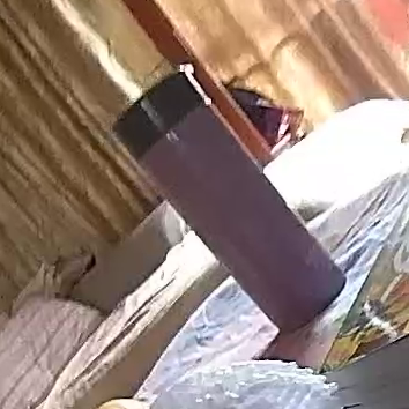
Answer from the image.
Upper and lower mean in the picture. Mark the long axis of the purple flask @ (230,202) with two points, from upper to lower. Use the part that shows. (147,90) and (318,314)
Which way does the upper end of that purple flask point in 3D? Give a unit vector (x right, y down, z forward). x=-0.63, y=-0.78, z=0.01
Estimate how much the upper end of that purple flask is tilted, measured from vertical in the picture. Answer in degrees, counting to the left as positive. 37
